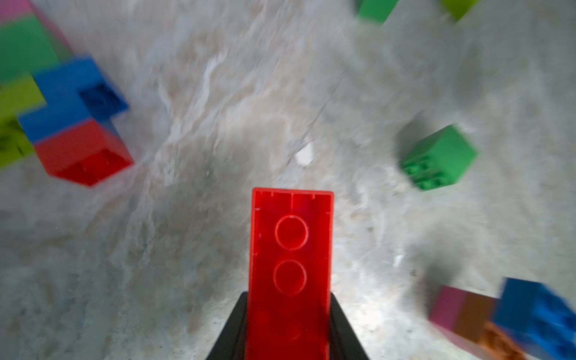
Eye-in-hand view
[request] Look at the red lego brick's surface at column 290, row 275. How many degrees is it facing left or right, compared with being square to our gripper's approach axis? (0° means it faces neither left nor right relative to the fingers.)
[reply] Right by 2°.
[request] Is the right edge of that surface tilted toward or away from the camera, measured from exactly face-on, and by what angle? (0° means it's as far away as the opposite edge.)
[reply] Away by 3°.
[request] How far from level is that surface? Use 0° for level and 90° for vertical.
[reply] 11°.
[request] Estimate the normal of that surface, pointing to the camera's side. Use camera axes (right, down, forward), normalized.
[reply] (0.04, -0.10, -0.99)
